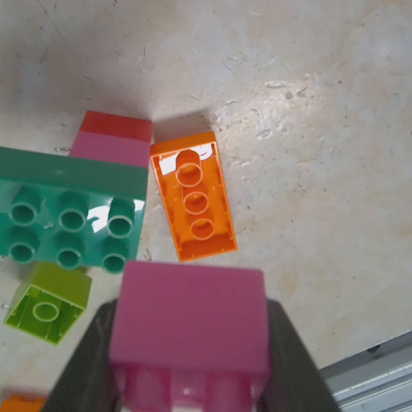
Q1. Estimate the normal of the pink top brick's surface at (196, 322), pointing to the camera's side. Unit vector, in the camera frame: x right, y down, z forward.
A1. (0.09, -0.52, -0.85)

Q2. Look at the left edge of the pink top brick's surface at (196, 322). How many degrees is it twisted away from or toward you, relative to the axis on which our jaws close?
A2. 4 deg toward

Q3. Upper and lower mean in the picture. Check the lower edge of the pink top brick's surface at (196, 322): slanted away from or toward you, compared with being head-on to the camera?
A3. toward

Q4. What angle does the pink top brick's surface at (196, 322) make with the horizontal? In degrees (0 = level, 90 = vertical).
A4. 70 deg

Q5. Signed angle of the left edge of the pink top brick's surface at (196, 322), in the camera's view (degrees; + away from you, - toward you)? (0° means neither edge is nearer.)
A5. -4

